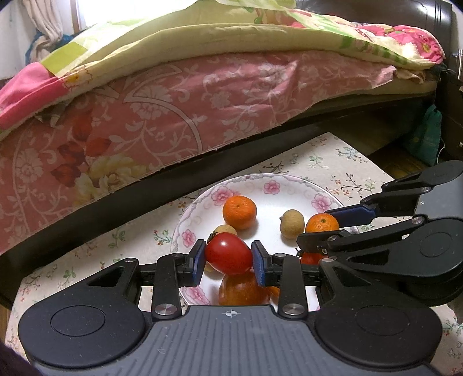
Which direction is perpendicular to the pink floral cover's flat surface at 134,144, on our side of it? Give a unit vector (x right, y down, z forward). (0.43, 0.28, -0.86)
